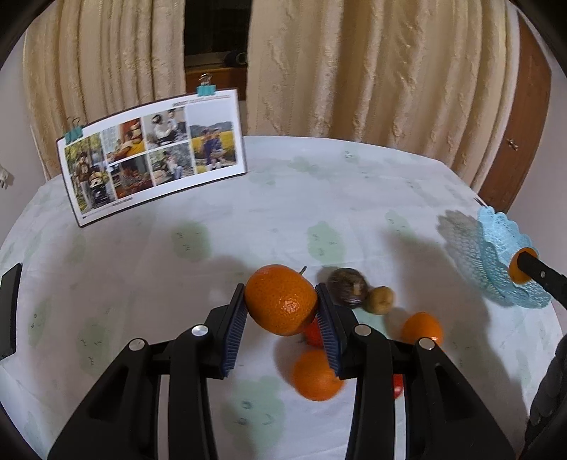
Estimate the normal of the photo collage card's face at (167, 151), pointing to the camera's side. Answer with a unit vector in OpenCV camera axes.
(0.50, 0.38, -0.78)

